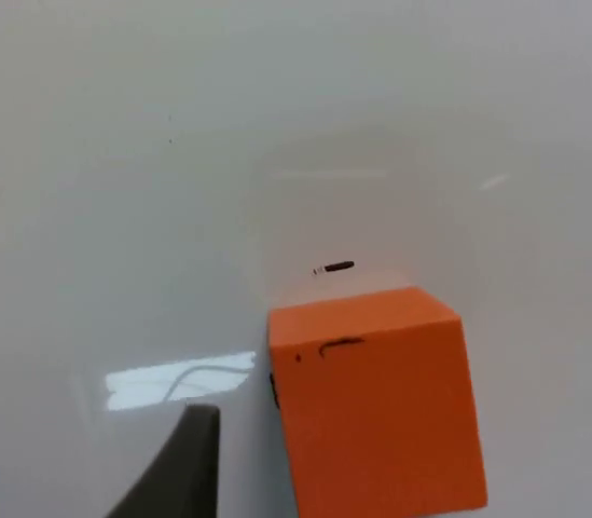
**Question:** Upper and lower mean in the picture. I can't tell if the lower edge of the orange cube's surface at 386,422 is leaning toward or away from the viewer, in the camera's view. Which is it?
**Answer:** Away.

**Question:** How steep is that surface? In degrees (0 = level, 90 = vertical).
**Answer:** 1°.

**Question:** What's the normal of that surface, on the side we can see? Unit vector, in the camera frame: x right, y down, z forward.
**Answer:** x=0.04, y=0.08, z=-1.00

